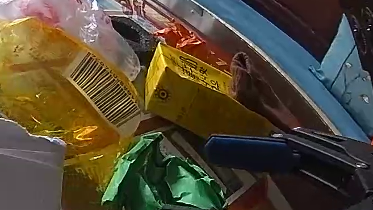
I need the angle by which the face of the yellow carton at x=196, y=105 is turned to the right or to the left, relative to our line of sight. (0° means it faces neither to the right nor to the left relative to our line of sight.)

12 degrees right

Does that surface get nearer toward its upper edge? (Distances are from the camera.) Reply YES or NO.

YES

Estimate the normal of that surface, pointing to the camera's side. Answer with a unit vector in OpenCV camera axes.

(0.16, 0.46, -0.88)

